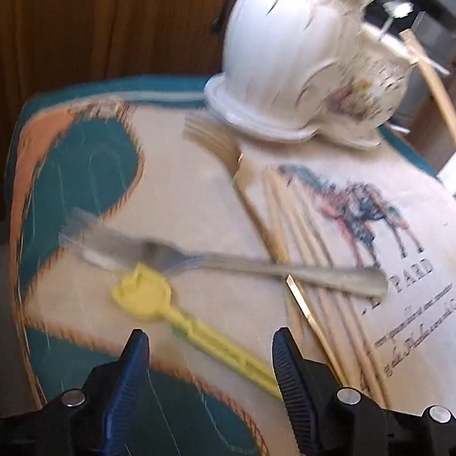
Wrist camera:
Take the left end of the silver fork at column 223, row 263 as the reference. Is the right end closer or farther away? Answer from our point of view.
farther away

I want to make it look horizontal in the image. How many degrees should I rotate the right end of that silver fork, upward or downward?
turn it upward by 7°

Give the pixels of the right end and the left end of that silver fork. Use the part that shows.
column 388, row 283 and column 58, row 242

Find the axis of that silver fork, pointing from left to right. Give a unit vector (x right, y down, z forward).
[0.96, 0.15, 0.26]

